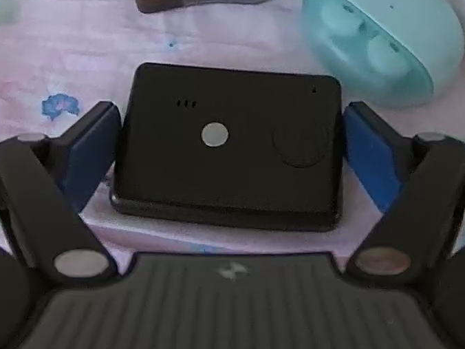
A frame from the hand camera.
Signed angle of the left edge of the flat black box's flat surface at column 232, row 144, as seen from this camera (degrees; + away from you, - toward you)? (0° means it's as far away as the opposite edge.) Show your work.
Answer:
Normal (right, down, forward): x=-0.04, y=-0.31, z=-0.95
Result: 3
